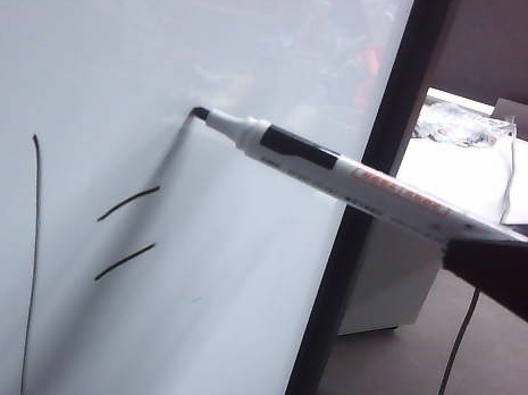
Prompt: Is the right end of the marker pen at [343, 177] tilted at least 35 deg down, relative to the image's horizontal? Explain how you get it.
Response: Ends: right [518, 256]; left [192, 110]
Result: No

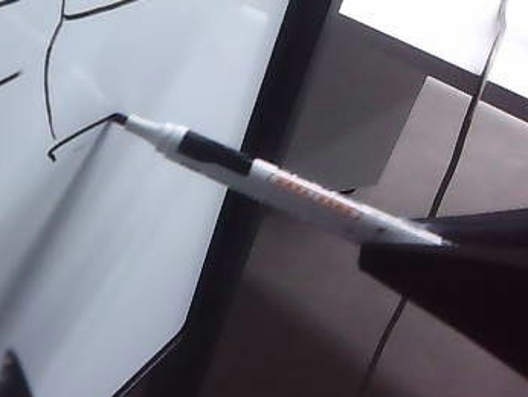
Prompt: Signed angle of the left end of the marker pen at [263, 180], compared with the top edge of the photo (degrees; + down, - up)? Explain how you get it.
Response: Ends: left [113, 114]; right [440, 258]
Result: -24

